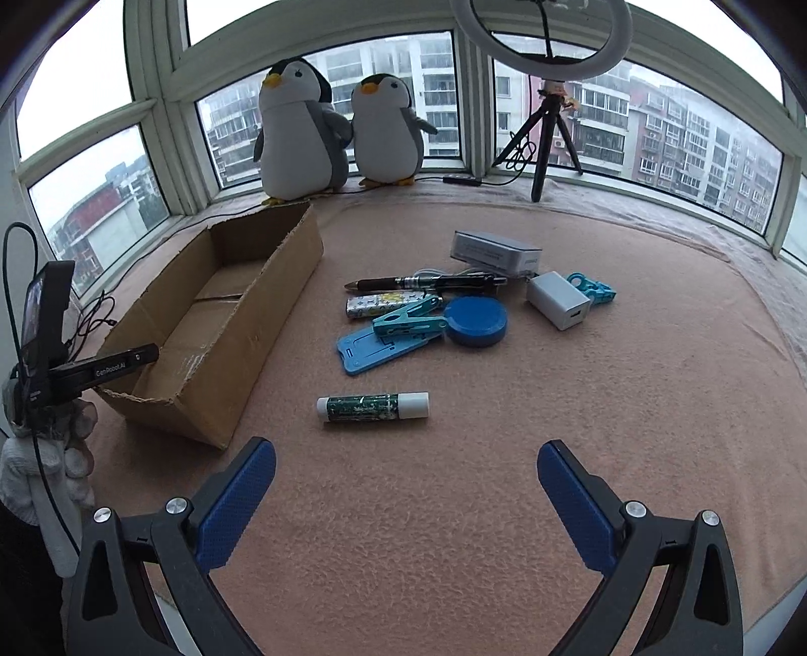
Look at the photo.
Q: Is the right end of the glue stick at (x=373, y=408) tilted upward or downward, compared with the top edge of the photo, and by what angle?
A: Upward by 2°
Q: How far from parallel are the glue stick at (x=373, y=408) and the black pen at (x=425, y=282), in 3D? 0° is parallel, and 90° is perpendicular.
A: 17°
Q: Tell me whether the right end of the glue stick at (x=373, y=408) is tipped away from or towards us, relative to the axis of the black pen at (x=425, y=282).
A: Away from us
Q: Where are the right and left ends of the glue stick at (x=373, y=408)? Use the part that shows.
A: (x=429, y=406) and (x=317, y=409)
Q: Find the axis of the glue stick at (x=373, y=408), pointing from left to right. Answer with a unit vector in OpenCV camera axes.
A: x=1.00, y=-0.06, z=-0.07
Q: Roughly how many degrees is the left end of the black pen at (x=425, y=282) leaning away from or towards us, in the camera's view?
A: Away from us by 17°
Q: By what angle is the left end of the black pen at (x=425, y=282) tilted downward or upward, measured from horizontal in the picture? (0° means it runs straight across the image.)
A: Downward by 2°
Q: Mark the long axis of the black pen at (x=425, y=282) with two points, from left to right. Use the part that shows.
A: (x=344, y=287) and (x=506, y=281)
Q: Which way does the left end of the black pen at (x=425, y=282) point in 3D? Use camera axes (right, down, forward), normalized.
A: x=-0.94, y=0.00, z=0.34
